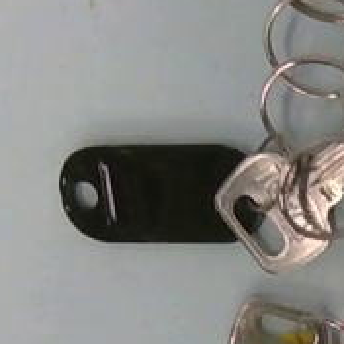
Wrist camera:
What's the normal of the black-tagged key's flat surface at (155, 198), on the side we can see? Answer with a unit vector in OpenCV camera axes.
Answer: x=-0.44, y=0.01, z=-0.90
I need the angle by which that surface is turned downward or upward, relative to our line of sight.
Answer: down by 3 deg
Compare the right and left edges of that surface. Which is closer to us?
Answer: right
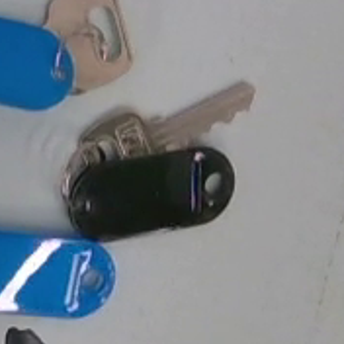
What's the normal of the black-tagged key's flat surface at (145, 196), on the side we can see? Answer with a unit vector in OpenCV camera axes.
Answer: x=0.52, y=0.17, z=-0.84
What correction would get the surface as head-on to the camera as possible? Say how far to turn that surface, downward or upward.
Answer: turn it up by 13 deg
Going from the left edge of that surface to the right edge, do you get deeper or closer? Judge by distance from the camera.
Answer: deeper
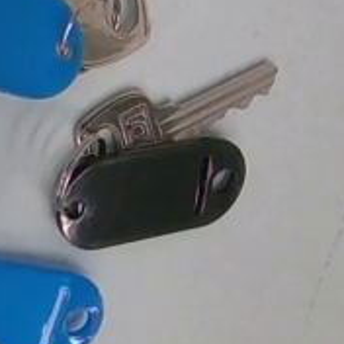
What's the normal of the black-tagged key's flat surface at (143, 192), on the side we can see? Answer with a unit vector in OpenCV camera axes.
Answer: x=0.62, y=0.36, z=-0.70
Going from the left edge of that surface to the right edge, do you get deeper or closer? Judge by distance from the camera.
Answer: deeper
